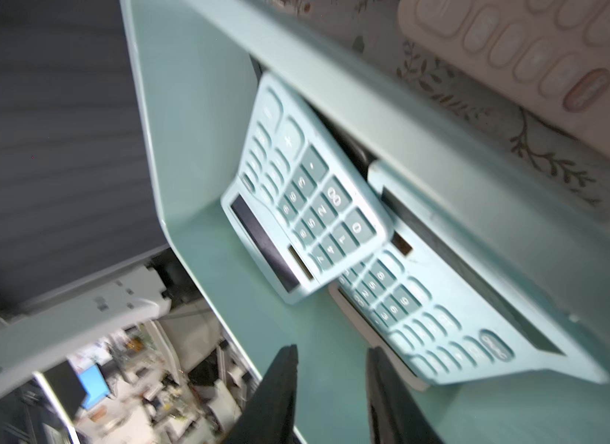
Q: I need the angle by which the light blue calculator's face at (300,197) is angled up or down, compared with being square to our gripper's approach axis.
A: down by 6 degrees
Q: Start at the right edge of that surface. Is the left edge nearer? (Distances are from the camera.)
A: no
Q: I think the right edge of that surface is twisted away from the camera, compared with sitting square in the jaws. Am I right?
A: no
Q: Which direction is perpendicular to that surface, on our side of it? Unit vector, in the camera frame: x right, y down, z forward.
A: (-0.71, 0.42, -0.57)
